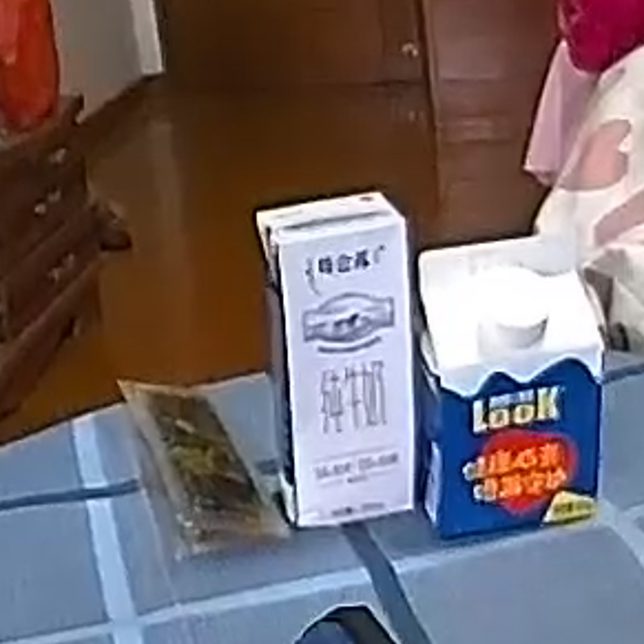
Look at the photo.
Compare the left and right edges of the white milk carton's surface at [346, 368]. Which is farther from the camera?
The right edge.
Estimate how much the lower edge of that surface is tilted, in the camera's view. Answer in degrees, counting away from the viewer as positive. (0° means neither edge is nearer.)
24
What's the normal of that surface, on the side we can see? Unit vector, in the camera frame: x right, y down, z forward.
[0.23, 0.36, -0.90]
